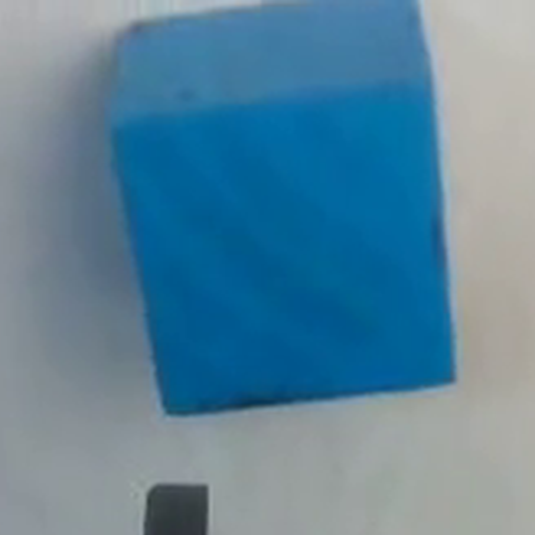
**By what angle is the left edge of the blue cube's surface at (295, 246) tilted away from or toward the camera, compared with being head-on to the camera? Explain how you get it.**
Normal (right, down, forward): x=-0.04, y=0.38, z=-0.93
Result: away by 2°

